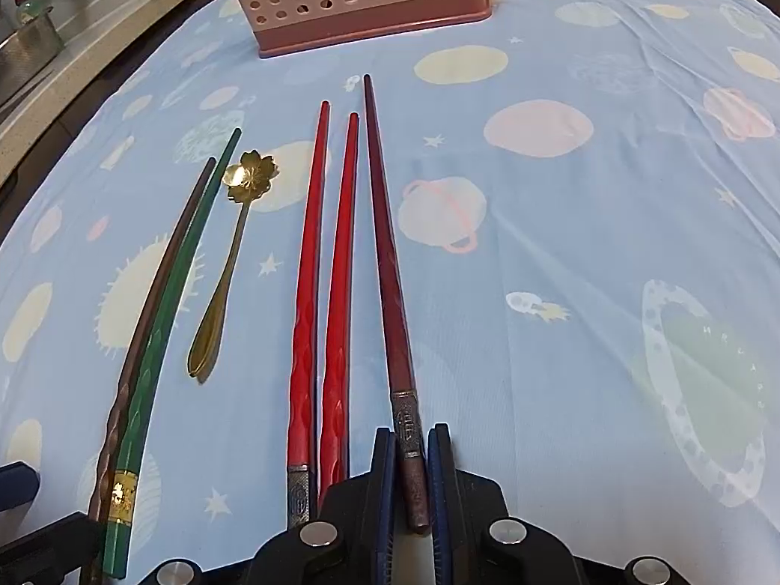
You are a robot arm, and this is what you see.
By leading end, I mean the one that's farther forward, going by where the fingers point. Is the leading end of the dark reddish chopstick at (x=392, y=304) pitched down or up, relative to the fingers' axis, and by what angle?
42° up

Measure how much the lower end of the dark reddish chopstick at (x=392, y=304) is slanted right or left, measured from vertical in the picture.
7° right

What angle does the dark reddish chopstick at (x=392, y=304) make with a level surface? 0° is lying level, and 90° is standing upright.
1°

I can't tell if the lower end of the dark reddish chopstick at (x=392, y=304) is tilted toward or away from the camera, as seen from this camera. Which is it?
toward the camera

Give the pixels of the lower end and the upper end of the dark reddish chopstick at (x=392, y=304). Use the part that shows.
(x=421, y=533) and (x=367, y=74)

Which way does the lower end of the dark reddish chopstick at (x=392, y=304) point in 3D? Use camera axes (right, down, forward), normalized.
[0.09, 0.78, -0.62]

